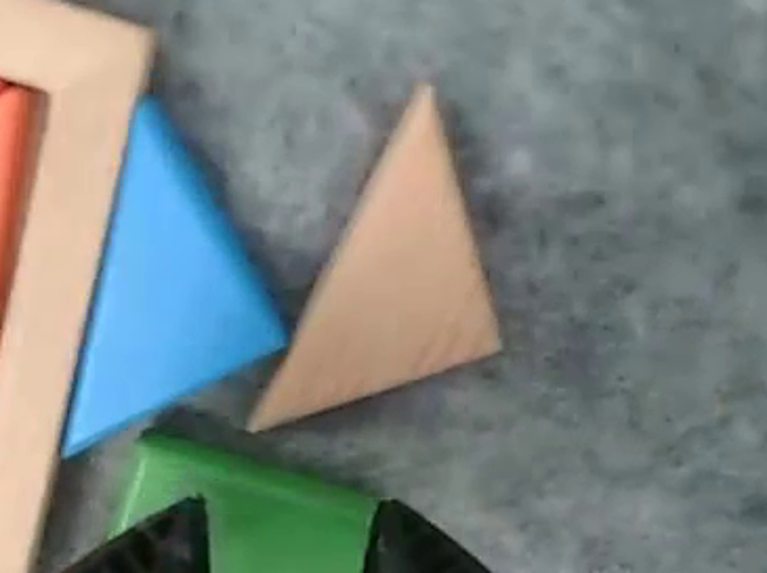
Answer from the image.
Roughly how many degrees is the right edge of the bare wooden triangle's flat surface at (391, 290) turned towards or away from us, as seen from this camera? away from us by 6 degrees
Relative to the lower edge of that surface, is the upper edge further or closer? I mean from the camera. closer
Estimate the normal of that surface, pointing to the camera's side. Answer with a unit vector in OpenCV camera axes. (0.10, 0.20, -0.98)
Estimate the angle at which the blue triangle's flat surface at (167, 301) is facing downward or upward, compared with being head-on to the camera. downward by 13 degrees
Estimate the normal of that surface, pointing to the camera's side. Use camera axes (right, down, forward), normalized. (0.10, 0.21, -0.97)
